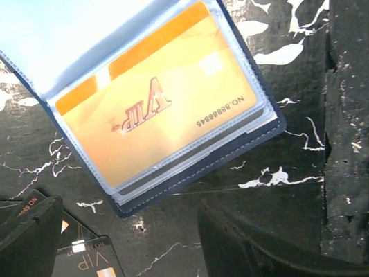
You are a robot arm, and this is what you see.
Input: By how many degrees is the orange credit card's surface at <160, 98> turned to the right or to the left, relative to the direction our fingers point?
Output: Left by 6°
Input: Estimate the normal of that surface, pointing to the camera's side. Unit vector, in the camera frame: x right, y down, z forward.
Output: [0.07, 0.21, -0.97]
